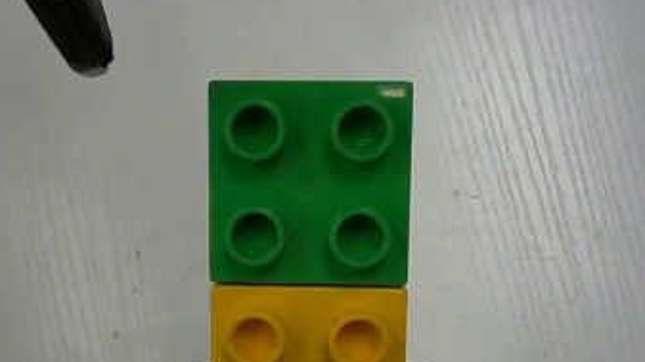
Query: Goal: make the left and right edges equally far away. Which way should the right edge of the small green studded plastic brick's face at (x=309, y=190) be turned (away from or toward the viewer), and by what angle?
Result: 0°
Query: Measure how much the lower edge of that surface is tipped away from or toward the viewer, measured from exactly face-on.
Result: away by 2°
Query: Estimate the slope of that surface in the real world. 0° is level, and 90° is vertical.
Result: 19°
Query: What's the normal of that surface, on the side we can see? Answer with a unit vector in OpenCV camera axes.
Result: [0.02, 0.02, -1.00]
